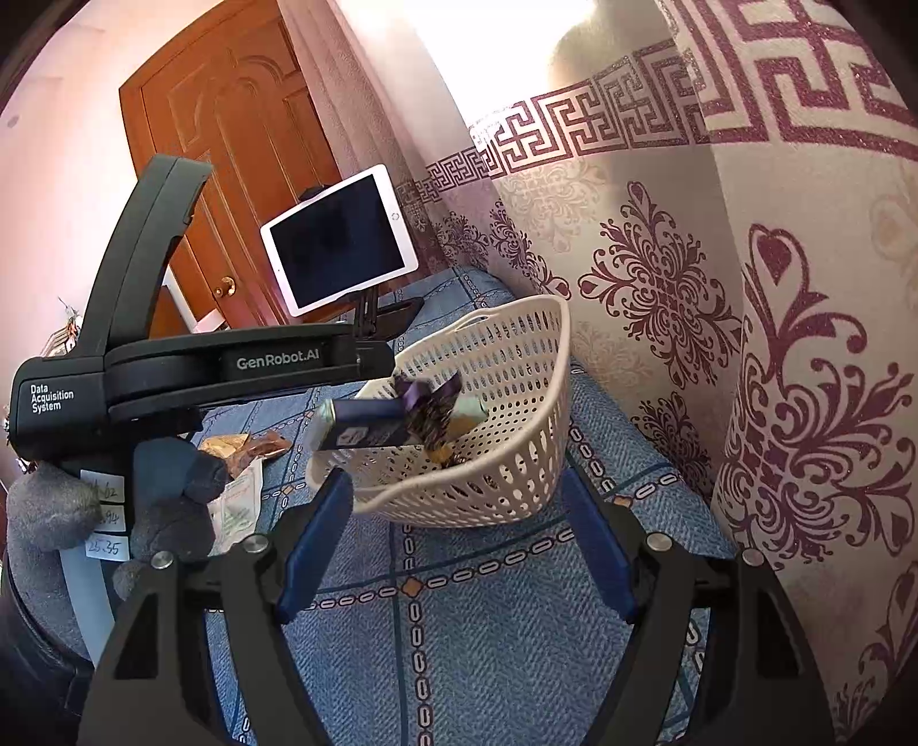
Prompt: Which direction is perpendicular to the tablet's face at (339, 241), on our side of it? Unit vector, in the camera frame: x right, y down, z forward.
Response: x=-0.13, y=0.40, z=-0.91

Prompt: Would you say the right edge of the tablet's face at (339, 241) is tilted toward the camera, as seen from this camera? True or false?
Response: true

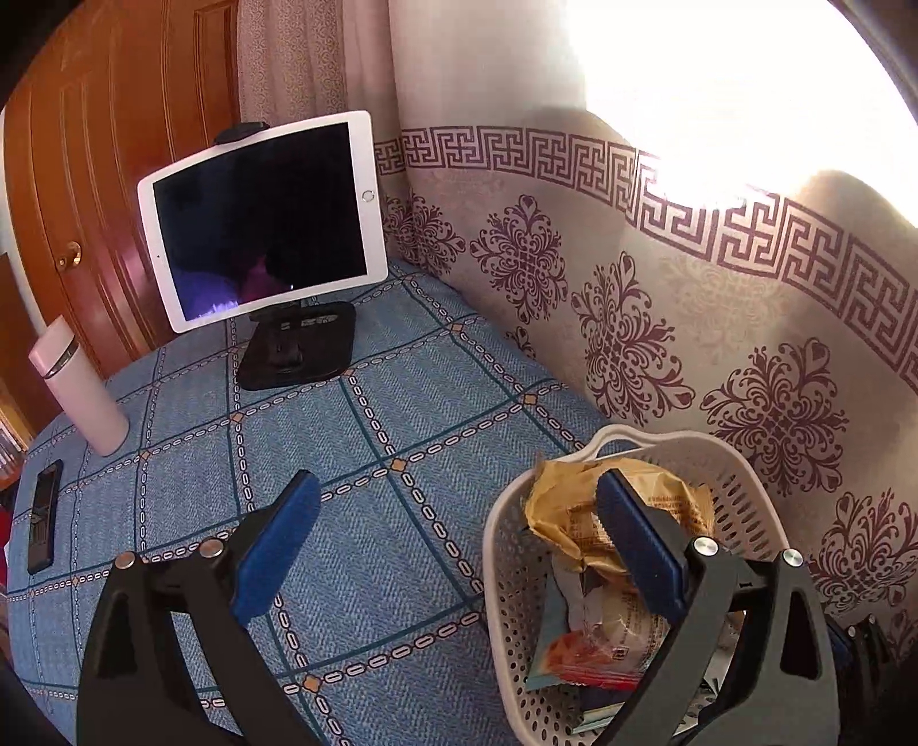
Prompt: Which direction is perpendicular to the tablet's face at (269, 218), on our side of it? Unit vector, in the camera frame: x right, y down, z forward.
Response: x=0.29, y=0.50, z=-0.82

